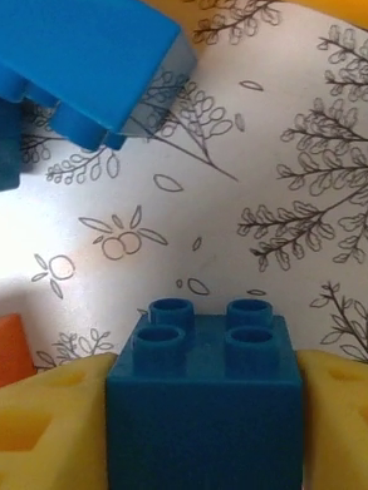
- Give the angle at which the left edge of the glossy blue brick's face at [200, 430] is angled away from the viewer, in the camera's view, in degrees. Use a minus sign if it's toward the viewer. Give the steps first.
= Normal (right, down, forward): x=-0.05, y=0.21, z=-0.98
Result: 1
